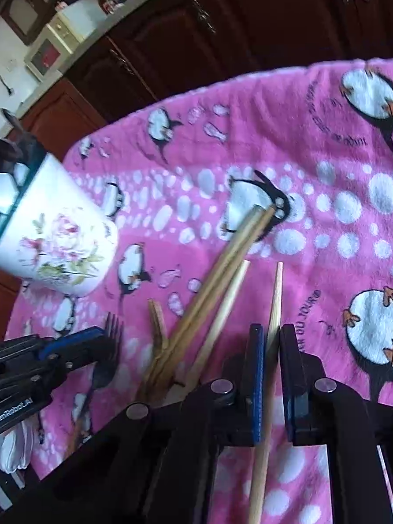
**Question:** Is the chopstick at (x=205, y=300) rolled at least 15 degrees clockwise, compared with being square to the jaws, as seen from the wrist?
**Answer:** yep

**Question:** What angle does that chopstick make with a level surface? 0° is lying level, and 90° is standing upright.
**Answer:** 0 degrees

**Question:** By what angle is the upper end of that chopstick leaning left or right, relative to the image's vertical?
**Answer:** 31 degrees right

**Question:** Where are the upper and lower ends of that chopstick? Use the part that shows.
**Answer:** (x=267, y=203) and (x=148, y=398)

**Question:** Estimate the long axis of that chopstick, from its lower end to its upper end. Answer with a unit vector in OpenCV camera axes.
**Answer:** (0.54, -0.84, 0.08)

